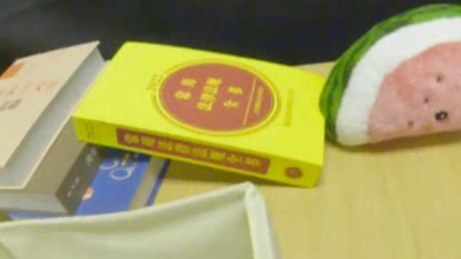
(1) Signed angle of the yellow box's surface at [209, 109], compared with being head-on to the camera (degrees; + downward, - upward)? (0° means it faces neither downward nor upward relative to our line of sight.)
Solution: -46
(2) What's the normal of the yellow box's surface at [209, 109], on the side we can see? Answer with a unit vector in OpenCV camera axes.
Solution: x=0.07, y=-0.68, z=-0.73
